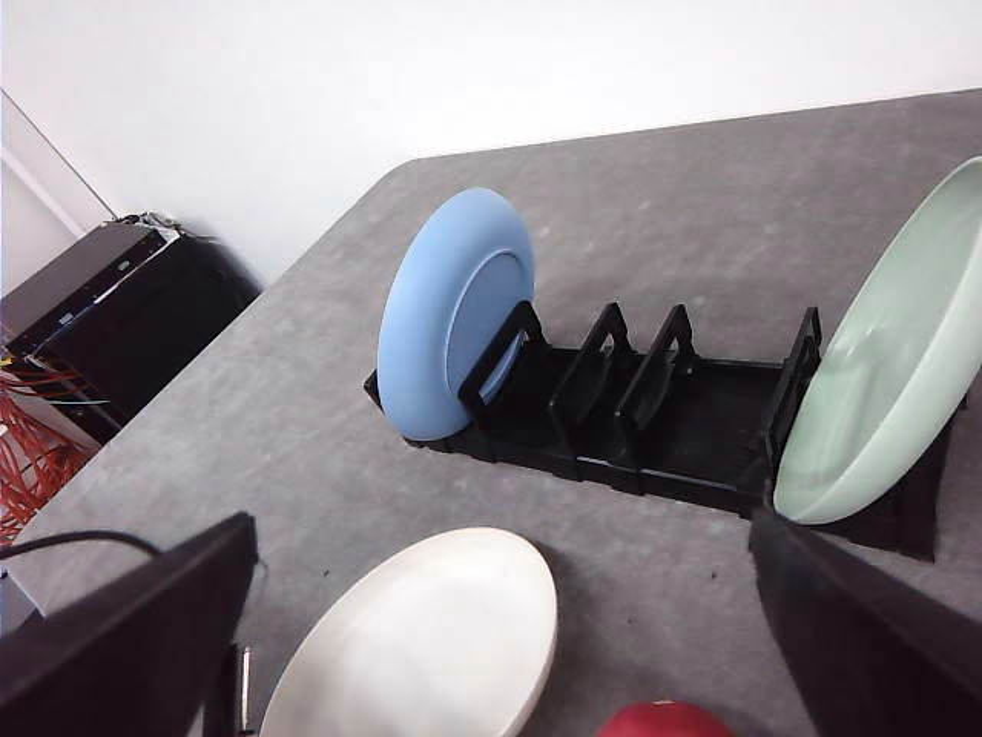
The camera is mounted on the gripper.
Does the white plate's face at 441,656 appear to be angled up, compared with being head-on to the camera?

Yep

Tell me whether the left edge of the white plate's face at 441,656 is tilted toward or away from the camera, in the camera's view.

Away

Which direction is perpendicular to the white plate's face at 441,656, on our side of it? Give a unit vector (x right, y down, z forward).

(-0.44, -0.67, -0.60)

